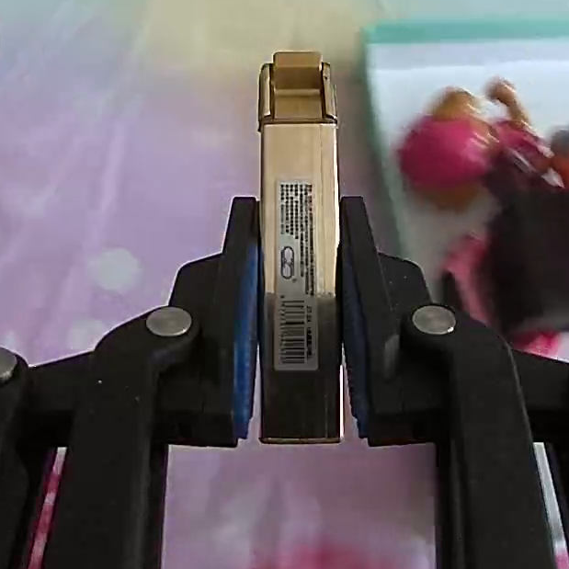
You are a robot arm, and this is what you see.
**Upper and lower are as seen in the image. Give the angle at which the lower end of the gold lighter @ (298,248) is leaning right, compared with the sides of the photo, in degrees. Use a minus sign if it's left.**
2

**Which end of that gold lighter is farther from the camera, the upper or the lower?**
The upper end

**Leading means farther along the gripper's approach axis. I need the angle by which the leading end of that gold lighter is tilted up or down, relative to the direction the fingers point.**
Up by 48 deg

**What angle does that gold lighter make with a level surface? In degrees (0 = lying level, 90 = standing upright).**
14 deg

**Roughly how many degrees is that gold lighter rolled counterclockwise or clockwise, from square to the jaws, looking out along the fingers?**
Counterclockwise by 2 deg

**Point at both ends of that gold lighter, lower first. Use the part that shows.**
(305,442) and (291,52)

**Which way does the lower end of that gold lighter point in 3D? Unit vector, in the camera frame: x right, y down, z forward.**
[0.03, 1.00, -0.08]

